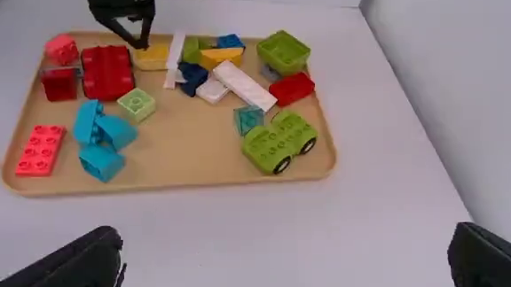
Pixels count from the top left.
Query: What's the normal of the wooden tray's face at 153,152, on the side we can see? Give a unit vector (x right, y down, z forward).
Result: x=0.14, y=-0.58, z=-0.80
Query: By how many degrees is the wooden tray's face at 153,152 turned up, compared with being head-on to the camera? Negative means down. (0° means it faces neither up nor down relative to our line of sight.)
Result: 34
